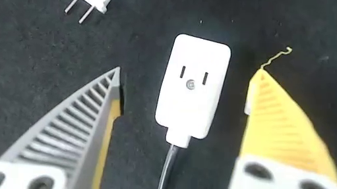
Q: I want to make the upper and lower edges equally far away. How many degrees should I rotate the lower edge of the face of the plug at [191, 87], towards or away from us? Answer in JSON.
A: {"turn": "away", "degrees": 7}
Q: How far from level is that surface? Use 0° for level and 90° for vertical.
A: 2°.
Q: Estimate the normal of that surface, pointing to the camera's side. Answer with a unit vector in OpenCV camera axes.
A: [-0.17, -0.09, -0.98]
